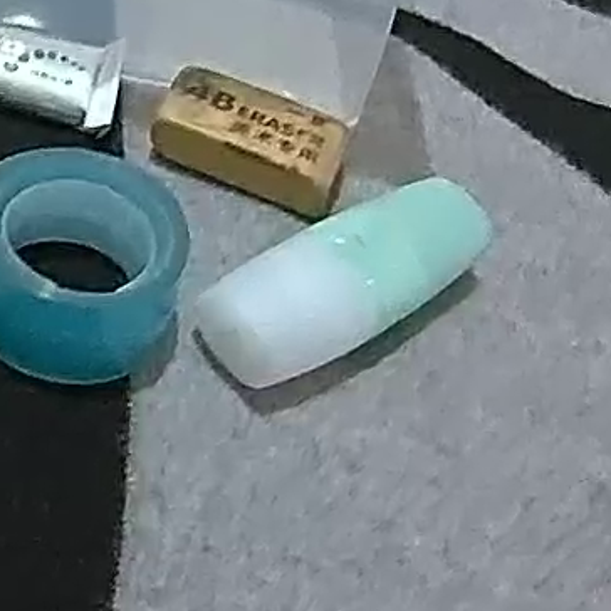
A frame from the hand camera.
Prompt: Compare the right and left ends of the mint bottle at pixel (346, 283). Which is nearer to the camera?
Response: left

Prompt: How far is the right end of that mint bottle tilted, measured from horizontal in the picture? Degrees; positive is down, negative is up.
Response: -29

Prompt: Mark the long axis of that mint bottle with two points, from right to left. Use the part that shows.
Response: (483, 204) and (205, 358)

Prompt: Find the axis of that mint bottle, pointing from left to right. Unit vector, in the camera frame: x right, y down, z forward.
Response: (0.71, -0.34, 0.62)

